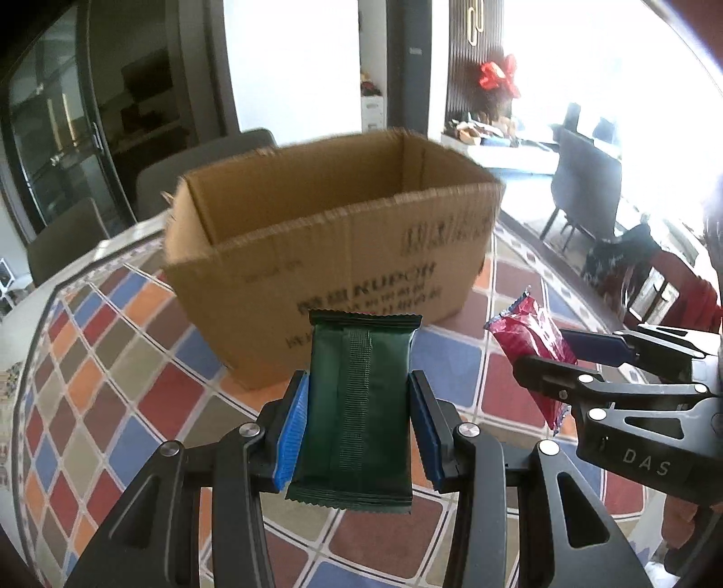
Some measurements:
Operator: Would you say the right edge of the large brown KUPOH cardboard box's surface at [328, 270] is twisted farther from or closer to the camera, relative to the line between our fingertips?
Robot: farther
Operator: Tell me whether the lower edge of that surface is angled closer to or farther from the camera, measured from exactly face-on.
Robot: farther
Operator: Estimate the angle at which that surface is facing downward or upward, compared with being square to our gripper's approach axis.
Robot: down by 35°
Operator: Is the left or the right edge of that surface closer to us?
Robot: left
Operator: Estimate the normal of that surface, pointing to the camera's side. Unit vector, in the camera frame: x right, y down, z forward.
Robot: x=0.40, y=0.69, z=-0.61
